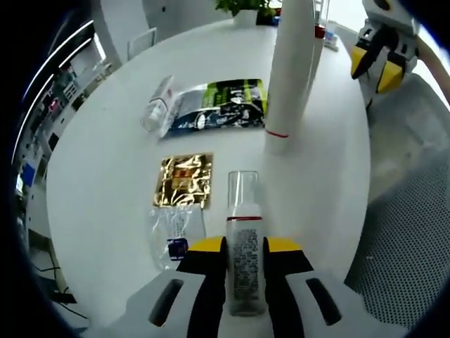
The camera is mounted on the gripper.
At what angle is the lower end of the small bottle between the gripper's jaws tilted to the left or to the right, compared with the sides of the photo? Right by 2°.
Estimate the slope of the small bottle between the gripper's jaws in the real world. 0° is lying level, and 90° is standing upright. 3°.
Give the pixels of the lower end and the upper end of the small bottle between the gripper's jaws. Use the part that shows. column 246, row 316 and column 243, row 171
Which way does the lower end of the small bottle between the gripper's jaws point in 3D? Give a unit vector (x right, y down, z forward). (-0.03, 0.87, -0.49)
